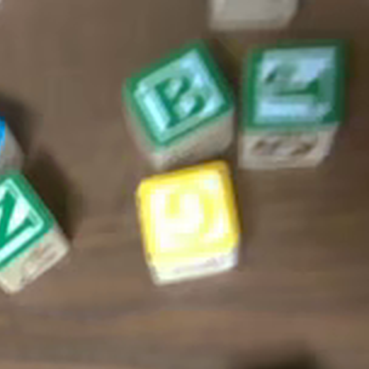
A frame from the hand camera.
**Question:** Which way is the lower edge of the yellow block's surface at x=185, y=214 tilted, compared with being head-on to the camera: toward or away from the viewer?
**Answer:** Toward.

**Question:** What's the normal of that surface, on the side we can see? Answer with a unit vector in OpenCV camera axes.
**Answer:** [-0.05, -0.29, -0.96]

